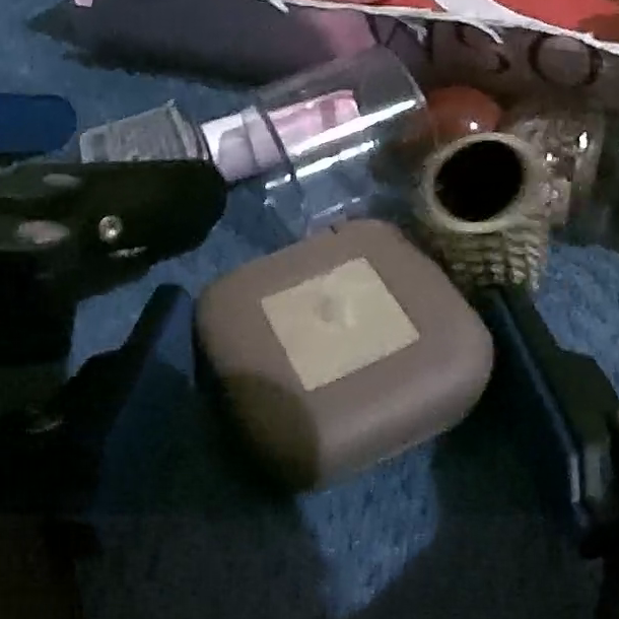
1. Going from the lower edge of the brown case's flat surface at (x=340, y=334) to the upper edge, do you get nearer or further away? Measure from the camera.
Further away
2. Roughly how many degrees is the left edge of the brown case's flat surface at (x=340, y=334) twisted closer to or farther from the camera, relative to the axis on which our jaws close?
Farther from the camera by 5 degrees
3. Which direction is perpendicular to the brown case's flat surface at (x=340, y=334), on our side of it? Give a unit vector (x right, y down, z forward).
[-0.11, -0.59, -0.80]
